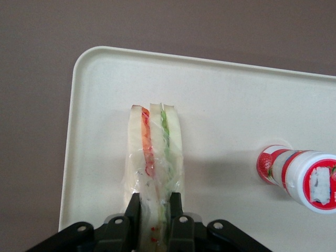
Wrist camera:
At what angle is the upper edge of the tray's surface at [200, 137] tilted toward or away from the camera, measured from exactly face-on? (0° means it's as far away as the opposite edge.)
Toward by 4 degrees.
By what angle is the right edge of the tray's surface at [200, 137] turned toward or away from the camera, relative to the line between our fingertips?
Away by 3 degrees.
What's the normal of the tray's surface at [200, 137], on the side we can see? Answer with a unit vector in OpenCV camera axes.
(0.05, 0.02, -1.00)
